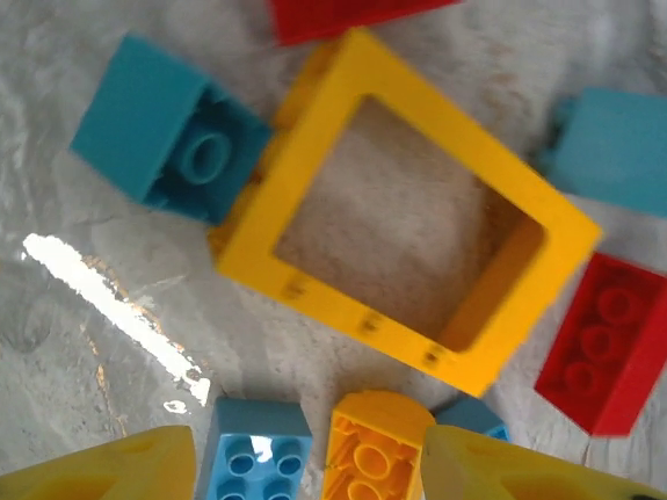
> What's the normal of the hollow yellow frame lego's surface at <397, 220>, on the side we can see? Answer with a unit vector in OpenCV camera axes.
[0.30, 0.29, -0.91]
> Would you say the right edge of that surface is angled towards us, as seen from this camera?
Nope.
